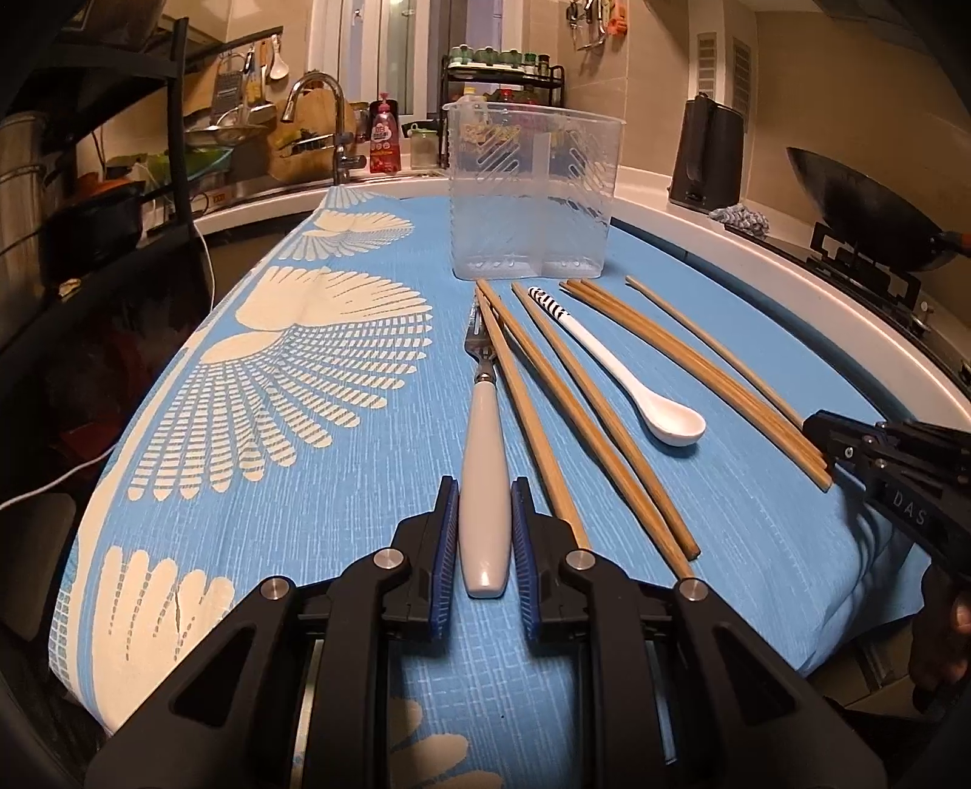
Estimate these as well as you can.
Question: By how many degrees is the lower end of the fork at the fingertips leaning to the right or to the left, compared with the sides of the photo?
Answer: 1° right.

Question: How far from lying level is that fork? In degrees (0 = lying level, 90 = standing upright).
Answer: 4°.

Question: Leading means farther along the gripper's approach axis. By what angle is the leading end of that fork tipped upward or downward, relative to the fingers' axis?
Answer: 18° up.

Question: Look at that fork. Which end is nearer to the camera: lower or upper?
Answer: Lower.

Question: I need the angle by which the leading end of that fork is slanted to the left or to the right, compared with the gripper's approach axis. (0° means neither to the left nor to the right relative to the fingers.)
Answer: 1° left.

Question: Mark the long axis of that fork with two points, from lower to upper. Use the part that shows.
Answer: (487, 599) and (481, 302)

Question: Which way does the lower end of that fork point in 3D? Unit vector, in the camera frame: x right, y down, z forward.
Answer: (0.02, 0.55, -0.83)

